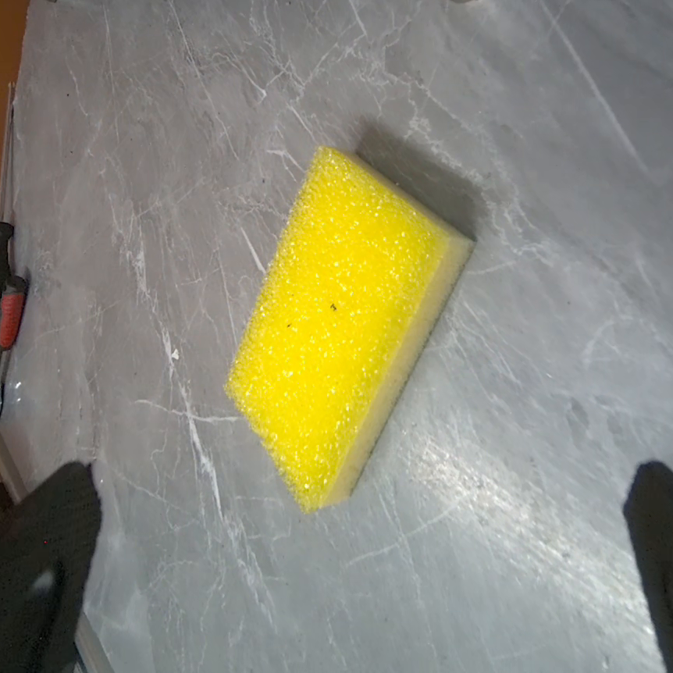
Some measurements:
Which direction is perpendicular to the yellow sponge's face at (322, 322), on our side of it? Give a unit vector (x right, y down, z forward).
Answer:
x=-0.69, y=0.09, z=-0.72
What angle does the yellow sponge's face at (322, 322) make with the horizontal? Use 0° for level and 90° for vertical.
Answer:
1°
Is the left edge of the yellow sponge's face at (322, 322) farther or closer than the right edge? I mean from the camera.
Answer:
farther
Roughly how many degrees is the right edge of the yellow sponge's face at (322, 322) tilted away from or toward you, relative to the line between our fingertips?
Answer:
toward by 41°
